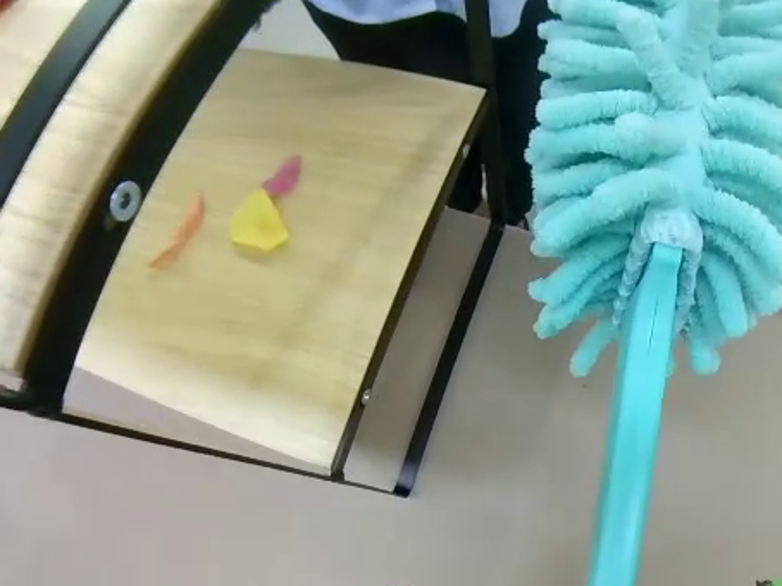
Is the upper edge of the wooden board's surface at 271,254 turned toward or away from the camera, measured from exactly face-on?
away from the camera
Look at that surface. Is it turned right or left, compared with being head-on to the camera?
left
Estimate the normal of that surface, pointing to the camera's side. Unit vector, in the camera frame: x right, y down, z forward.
[-0.21, -0.35, -0.91]
